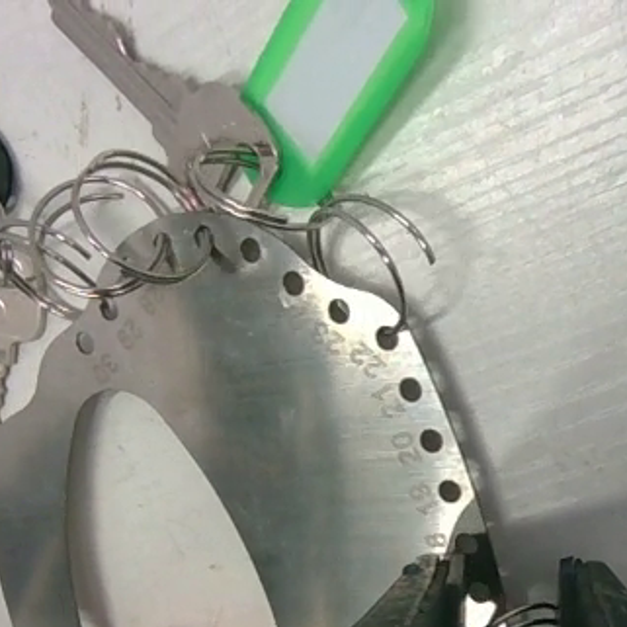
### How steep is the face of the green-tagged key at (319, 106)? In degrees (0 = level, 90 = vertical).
2 degrees

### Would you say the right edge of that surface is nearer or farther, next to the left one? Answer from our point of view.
nearer

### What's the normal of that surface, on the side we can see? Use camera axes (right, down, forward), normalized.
x=-0.53, y=0.19, z=-0.83

